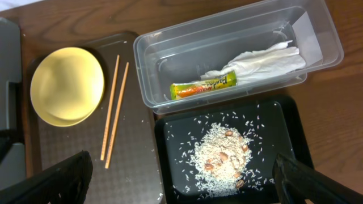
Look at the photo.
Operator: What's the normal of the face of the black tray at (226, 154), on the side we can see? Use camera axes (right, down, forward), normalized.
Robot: [-0.13, -0.15, -0.98]
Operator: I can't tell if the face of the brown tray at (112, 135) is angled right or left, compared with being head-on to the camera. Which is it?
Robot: left
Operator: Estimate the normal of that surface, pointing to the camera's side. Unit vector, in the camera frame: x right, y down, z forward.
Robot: [-0.13, -0.13, -0.98]
